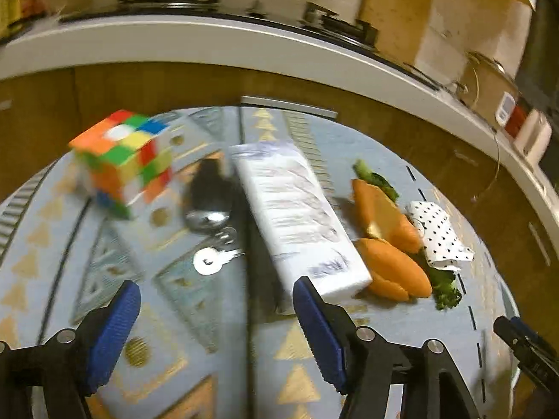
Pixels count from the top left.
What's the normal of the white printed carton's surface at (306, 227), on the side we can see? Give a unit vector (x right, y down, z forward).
[0.21, -0.64, -0.74]
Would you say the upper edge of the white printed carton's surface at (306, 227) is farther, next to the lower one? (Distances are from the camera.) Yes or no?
yes
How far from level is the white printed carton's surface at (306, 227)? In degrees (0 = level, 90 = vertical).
4°
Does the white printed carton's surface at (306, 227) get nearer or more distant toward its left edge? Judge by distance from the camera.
nearer
